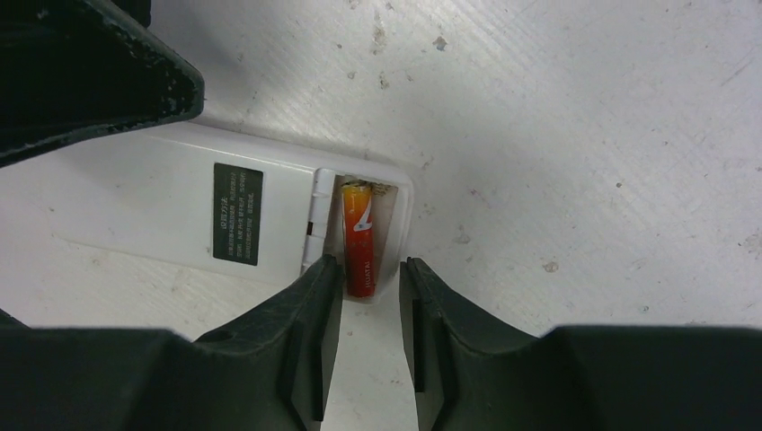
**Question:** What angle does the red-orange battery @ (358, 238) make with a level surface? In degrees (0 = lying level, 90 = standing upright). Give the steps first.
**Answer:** Ends: upper (355, 181); lower (362, 297)
Axis, lower to upper (right, down, forward): x=-0.03, y=-0.95, z=-0.31
Up: x=-0.08, y=0.36, z=-0.93
Result: 3°

